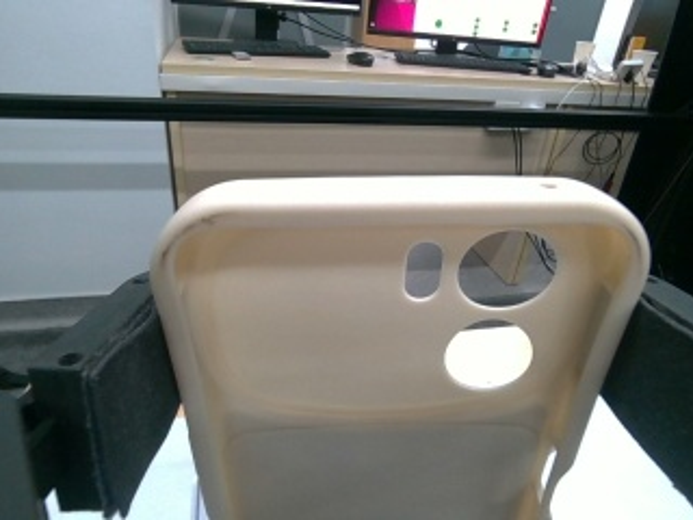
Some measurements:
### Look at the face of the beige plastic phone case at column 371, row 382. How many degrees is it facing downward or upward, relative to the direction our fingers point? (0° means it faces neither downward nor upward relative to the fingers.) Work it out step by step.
Normal (right, down, forward): [0.09, 0.39, -0.92]
Fingers: [-0.01, -0.32, 0.95]
Result: Down by 4 degrees

